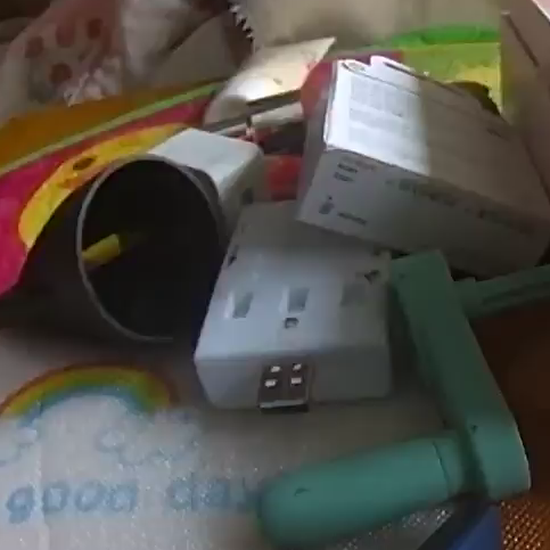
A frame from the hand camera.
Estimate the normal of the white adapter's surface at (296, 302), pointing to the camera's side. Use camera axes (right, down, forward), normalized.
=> (-0.22, -0.81, -0.54)
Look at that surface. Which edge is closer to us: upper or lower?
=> lower
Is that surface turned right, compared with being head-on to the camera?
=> no
